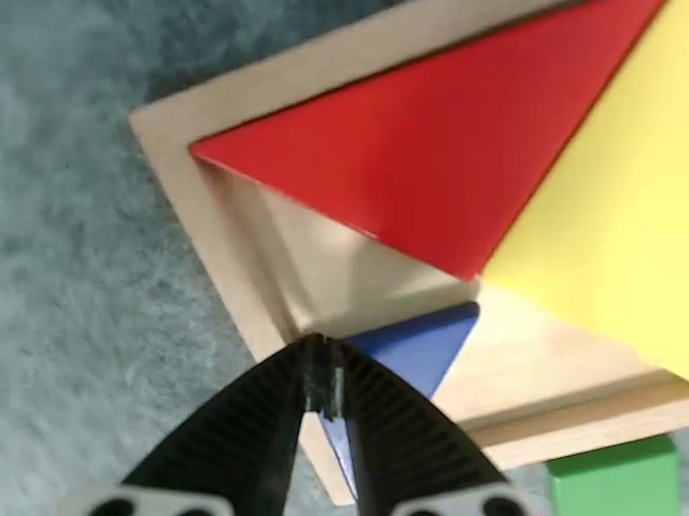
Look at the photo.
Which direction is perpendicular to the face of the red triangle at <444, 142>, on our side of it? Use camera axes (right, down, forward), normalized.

[-0.06, 0.38, -0.92]

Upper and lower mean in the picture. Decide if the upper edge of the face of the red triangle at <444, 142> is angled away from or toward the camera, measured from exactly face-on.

Toward the camera.

